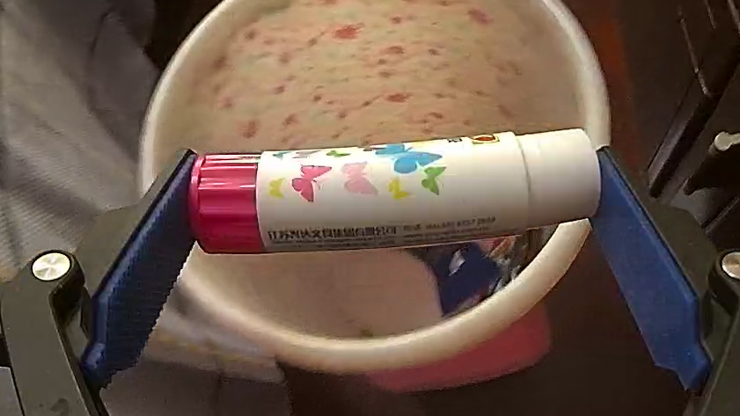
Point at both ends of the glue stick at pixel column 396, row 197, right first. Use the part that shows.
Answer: column 604, row 169 and column 185, row 205
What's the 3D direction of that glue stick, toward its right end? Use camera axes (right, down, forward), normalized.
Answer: [1.00, -0.08, -0.03]
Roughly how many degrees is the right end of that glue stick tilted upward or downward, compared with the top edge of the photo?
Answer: 5 degrees up
